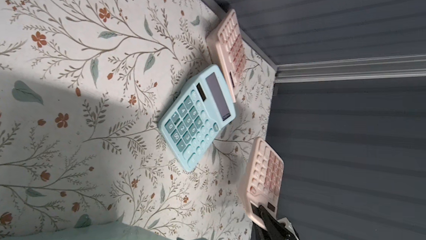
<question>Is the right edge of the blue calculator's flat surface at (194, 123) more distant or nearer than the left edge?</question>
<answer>more distant</answer>
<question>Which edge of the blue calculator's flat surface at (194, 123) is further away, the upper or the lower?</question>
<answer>the lower edge</answer>
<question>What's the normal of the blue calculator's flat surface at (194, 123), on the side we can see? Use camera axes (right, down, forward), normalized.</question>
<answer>[0.77, 0.16, -0.61]</answer>
